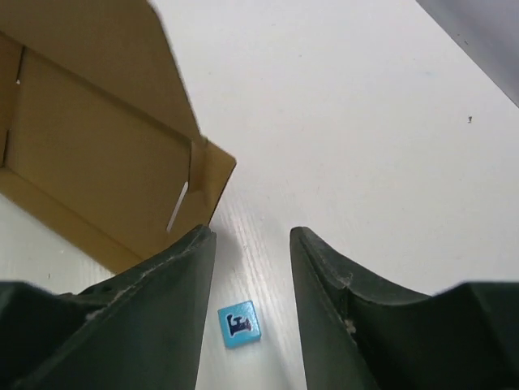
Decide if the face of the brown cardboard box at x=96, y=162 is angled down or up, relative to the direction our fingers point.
Up.
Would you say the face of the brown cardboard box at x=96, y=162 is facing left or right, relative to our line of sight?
Left.
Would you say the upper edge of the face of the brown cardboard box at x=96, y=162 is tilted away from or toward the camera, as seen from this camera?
Toward the camera.
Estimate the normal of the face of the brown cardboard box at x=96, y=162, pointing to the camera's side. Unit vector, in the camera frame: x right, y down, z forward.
(-0.33, 0.29, -0.90)
